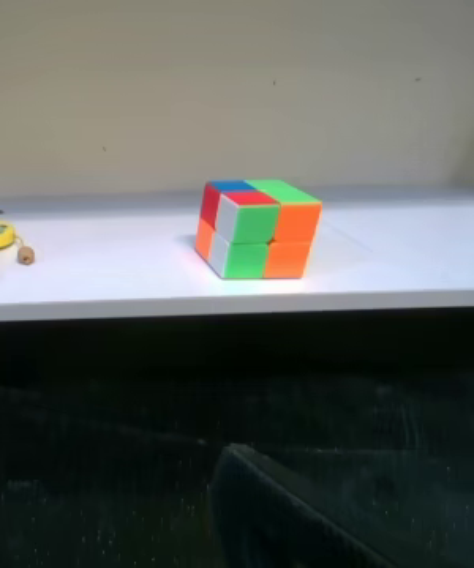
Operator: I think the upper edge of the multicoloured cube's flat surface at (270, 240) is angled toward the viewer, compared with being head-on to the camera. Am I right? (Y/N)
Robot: Y
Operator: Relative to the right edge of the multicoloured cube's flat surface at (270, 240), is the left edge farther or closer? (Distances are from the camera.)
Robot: Closer
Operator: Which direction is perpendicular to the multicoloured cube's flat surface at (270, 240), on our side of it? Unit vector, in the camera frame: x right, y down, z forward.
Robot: (0.35, 0.51, -0.78)
